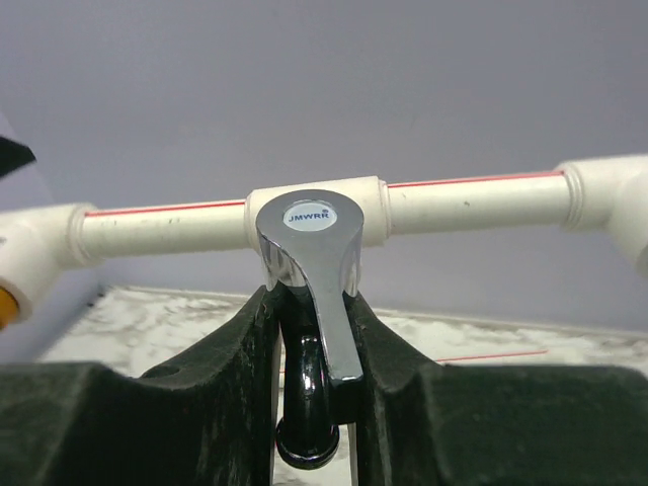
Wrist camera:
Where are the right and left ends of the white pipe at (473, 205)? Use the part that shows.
(569, 198) and (389, 210)

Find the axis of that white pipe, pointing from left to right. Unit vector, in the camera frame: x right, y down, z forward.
x=1.00, y=-0.07, z=-0.04

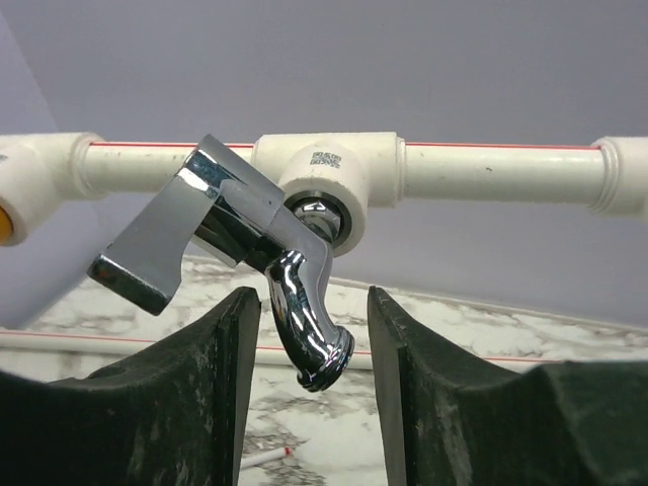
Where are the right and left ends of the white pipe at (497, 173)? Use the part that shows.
(605, 175) and (405, 172)

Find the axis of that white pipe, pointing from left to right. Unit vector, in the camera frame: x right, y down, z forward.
x=0.99, y=0.03, z=-0.12

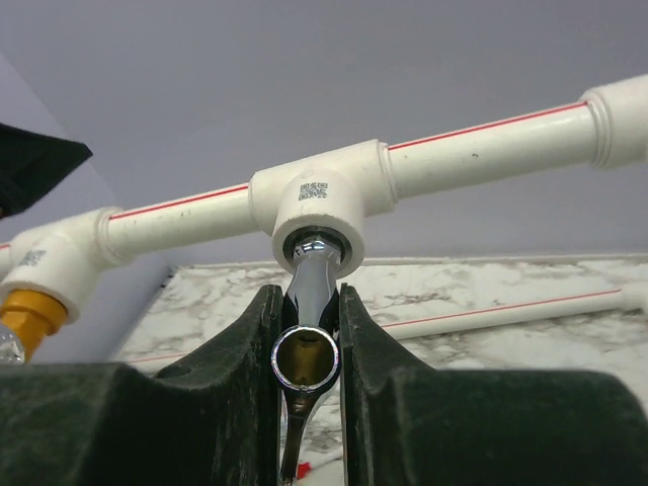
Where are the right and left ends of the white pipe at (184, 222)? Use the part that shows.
(253, 207) and (108, 239)

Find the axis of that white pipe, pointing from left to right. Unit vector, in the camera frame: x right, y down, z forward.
x=0.96, y=-0.19, z=-0.20

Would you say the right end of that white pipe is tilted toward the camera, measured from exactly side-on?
yes

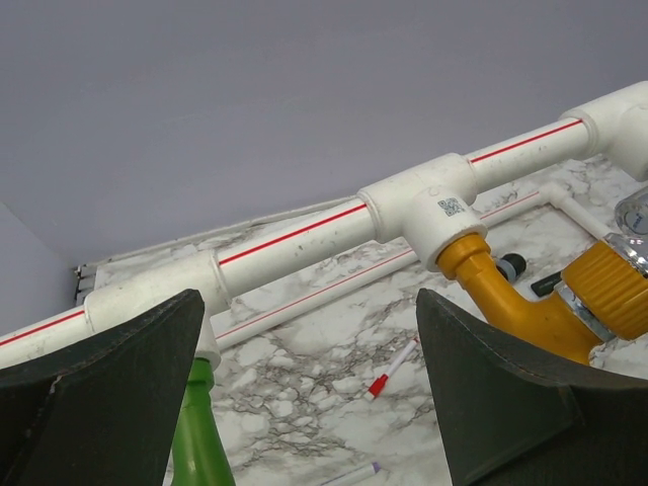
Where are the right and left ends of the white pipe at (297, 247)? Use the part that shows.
(371, 218) and (222, 277)

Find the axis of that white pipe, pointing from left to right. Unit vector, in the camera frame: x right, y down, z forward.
x=0.91, y=-0.36, z=0.22

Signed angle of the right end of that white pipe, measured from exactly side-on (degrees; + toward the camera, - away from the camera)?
-9

